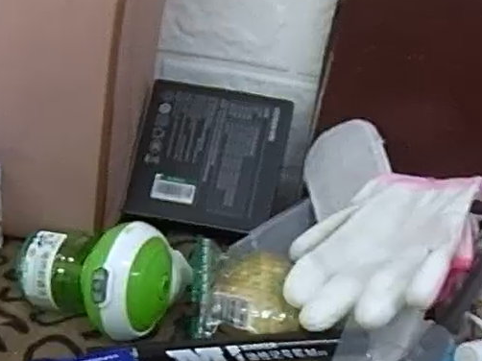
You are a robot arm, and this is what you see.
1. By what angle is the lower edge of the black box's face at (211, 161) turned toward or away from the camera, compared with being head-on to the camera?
Toward by 17°.
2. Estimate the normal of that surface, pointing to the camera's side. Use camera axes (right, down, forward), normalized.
(0.01, -0.27, -0.96)
